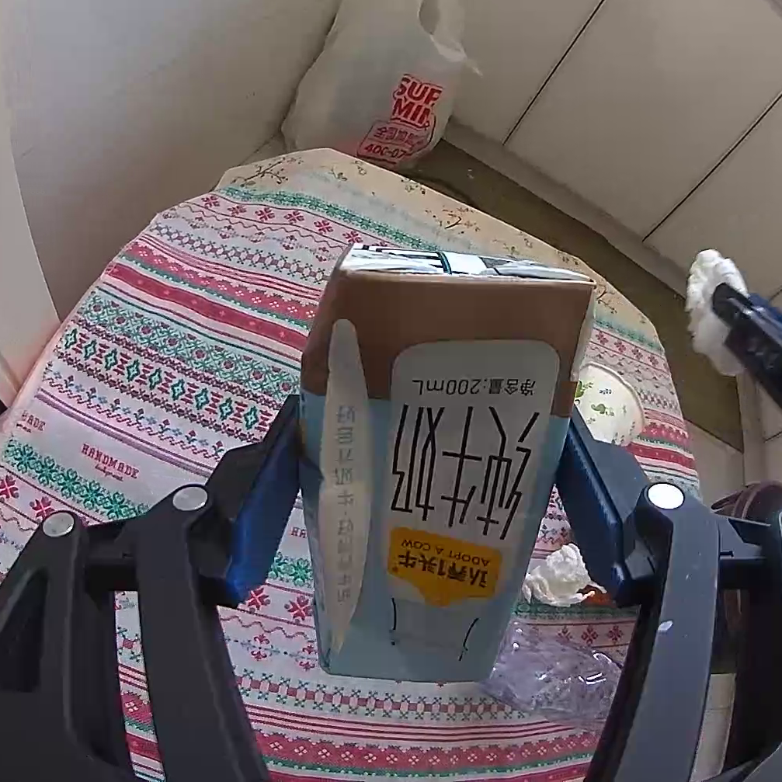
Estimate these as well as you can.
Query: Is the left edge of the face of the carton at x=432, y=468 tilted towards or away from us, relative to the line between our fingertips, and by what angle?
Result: 2 degrees away
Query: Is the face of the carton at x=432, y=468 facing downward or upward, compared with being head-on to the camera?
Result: Down
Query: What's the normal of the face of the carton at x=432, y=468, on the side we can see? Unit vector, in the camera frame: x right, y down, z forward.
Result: x=-0.09, y=0.30, z=-0.95
